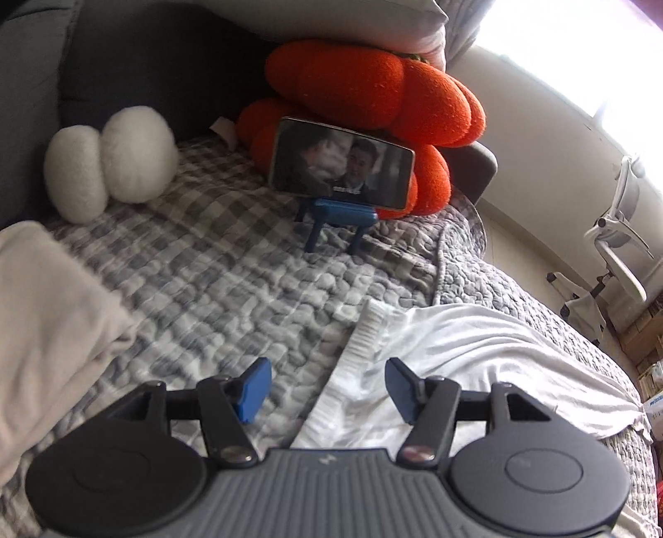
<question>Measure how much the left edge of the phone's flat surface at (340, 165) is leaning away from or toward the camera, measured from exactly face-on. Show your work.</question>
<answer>Normal (right, down, forward): (0.43, 0.27, -0.86)
Result: 27 degrees toward</answer>
